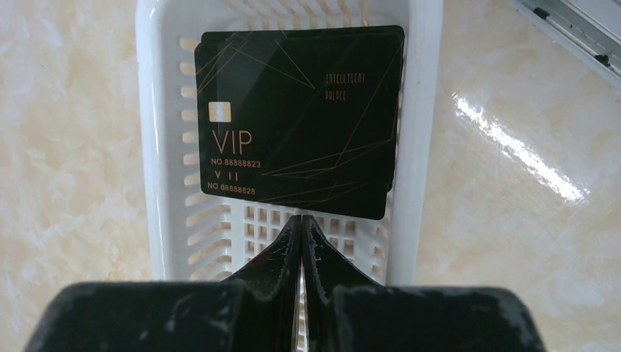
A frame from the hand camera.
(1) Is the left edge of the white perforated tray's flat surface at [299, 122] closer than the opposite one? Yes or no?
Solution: no
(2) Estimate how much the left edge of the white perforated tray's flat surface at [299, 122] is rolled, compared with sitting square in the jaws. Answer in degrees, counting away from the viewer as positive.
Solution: 17
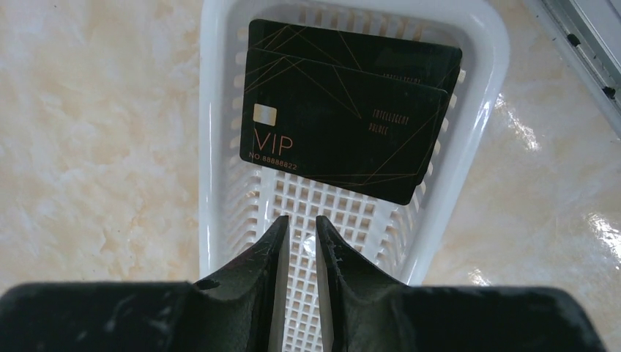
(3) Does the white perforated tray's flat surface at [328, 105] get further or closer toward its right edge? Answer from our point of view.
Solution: closer
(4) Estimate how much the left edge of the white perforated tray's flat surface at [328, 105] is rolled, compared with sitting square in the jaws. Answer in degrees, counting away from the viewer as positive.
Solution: 15
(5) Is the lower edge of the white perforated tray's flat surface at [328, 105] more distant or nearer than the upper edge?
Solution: more distant
